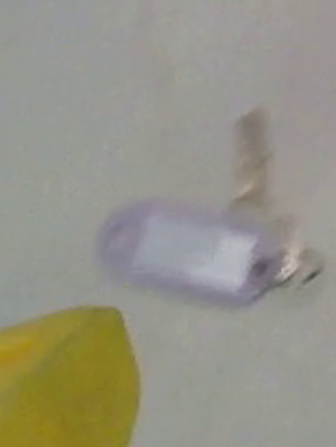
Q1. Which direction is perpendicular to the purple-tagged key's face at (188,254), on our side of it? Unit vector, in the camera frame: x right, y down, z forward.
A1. (-0.11, -0.33, -0.94)

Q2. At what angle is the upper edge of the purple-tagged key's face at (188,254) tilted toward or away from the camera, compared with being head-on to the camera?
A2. 17 degrees away from the camera.

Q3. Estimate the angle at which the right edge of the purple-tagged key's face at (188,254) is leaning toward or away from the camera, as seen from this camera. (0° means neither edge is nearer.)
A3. 5 degrees toward the camera.

